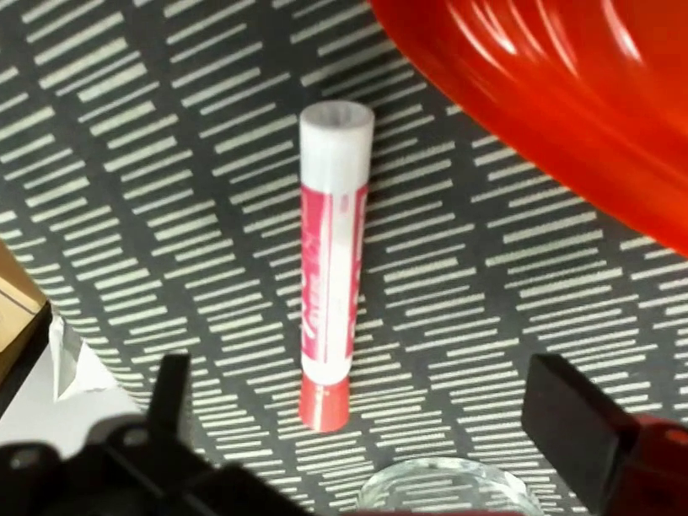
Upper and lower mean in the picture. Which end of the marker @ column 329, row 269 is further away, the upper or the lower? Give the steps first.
Ends: upper column 337, row 100; lower column 322, row 432
Axis, lower to upper (right, down, forward): (0.05, -0.80, -0.60)
Result: lower
